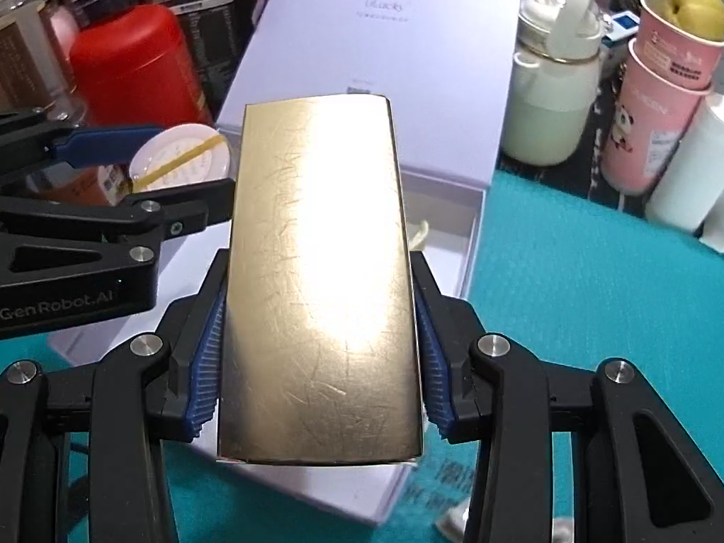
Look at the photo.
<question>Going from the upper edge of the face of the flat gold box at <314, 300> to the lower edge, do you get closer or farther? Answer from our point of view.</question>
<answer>Closer</answer>
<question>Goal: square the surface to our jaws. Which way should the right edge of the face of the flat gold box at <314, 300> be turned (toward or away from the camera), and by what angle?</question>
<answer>Turn it 7 degrees away from the camera</answer>
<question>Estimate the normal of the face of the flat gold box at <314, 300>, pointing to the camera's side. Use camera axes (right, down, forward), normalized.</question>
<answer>x=-0.03, y=-0.32, z=-0.95</answer>
